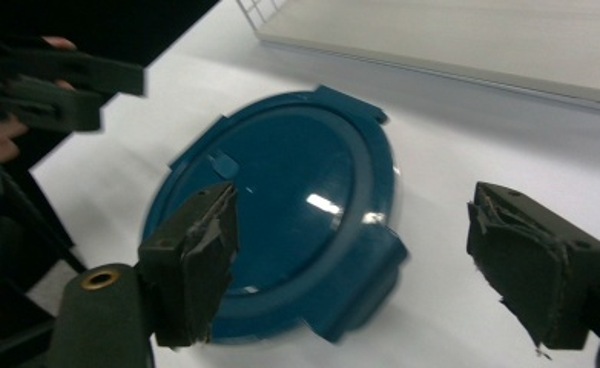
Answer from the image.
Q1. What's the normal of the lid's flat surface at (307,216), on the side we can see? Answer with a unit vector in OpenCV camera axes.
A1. (-0.41, -0.52, -0.75)

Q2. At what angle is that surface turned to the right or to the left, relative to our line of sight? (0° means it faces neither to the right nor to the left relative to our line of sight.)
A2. left by 26 degrees

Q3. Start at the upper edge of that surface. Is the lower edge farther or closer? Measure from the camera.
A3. closer

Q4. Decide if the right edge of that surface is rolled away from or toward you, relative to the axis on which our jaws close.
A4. toward

